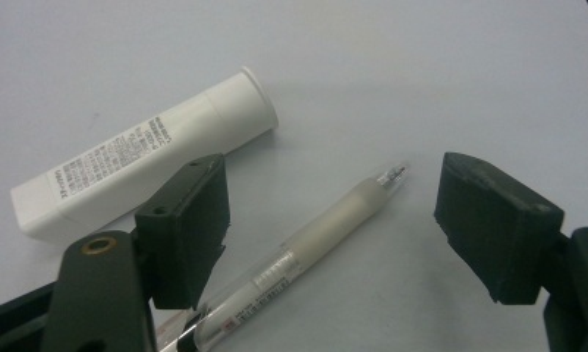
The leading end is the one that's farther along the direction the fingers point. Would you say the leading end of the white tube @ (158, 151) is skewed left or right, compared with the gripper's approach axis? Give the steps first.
Ends: right (263, 90); left (20, 228)
Axis, left to right (right, down, forward): x=0.83, y=-0.53, z=0.15
Fingers: x=0.04, y=-0.31, z=0.95
Result: right

